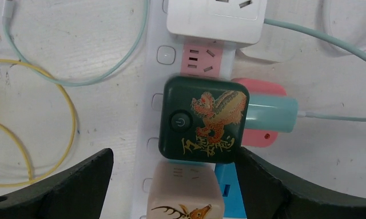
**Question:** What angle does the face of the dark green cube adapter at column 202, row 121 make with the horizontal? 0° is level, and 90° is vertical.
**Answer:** 2 deg

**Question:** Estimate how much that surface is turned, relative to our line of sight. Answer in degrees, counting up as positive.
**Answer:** -14

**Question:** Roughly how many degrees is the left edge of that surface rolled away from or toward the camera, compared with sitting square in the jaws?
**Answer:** toward the camera by 2 deg

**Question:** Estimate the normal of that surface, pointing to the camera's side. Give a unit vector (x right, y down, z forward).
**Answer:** (0.03, 0.19, -0.98)

